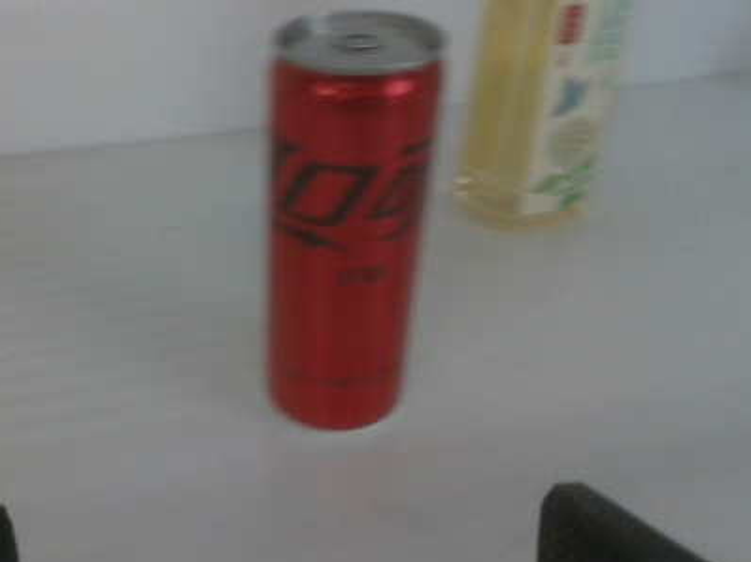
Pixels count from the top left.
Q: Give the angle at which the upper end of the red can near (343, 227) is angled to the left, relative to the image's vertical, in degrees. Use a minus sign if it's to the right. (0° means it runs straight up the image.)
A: -5
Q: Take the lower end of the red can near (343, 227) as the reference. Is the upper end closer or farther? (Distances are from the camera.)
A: Closer
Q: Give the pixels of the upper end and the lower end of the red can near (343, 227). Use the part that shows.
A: (363, 10) and (325, 429)
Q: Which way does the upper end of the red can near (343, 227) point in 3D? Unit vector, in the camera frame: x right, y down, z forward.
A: x=0.10, y=-0.81, z=-0.57
